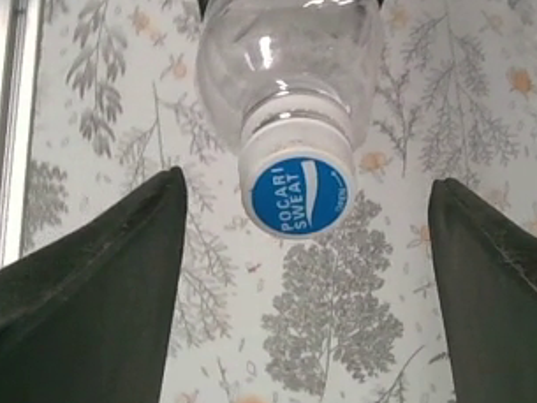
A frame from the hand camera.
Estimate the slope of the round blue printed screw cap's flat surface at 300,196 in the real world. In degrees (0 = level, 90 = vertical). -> 46°.
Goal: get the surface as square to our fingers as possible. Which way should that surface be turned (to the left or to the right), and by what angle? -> Turn it 5° to the left.
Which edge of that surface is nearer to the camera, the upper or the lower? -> The upper edge.
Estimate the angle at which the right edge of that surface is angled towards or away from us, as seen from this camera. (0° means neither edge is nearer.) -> 5° away from us.
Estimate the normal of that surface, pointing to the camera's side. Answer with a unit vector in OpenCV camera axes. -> [0.03, 0.61, -0.79]
